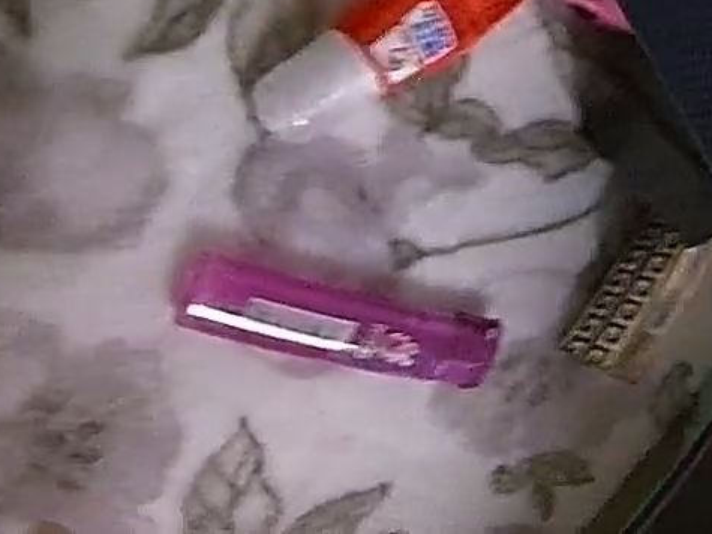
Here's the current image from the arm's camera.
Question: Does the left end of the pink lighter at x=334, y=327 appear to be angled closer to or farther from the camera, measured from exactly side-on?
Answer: Closer to the camera.

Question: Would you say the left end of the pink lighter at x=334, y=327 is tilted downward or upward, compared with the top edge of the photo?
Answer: Upward.

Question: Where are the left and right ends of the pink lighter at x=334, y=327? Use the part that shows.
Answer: x=178, y=284 and x=494, y=357

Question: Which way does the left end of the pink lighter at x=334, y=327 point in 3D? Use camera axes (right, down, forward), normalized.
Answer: x=-0.86, y=-0.26, z=-0.44

